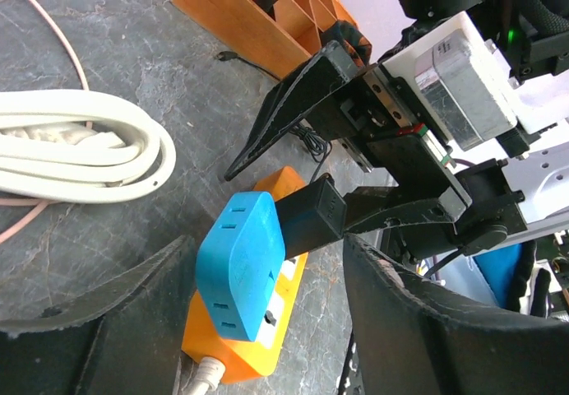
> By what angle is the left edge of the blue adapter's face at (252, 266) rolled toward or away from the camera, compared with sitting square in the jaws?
67° toward the camera.
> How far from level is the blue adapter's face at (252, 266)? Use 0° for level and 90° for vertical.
24°.
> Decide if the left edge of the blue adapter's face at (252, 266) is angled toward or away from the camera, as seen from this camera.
Toward the camera.
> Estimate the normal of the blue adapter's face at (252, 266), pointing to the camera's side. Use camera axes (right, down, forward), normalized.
(0.94, -0.07, -0.35)
